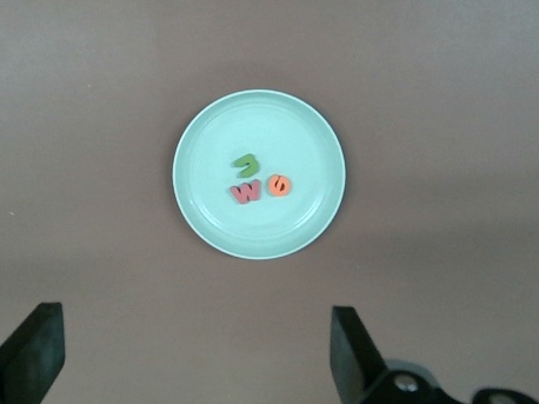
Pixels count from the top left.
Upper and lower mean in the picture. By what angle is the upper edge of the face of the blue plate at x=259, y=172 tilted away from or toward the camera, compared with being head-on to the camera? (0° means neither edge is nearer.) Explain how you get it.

Normal (right, down, forward): [0.04, 0.26, -0.96]
Result: Toward the camera by 11°.

